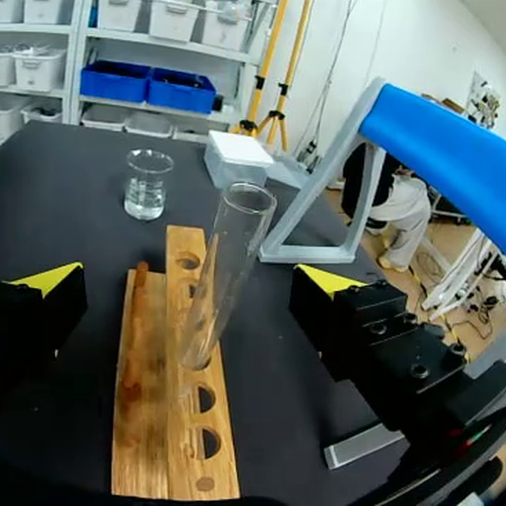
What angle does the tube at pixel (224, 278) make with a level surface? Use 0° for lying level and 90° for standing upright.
87 deg.
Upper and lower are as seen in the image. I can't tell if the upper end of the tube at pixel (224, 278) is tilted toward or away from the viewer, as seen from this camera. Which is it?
Toward.
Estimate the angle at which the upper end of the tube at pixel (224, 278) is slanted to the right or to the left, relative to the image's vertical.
19 deg right.
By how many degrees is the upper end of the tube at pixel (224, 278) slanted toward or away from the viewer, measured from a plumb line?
2 deg away.
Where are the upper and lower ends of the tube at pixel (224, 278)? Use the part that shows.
(254, 185) and (189, 368)
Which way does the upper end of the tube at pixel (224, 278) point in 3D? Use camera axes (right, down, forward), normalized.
[0.28, -0.75, -0.59]
